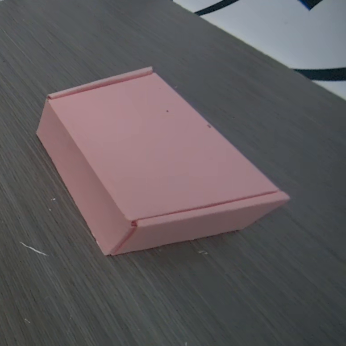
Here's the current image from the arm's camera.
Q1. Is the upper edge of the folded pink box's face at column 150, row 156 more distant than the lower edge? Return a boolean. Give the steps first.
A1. Normal (right, down, forward): (0.38, -0.65, -0.65)
Result: true

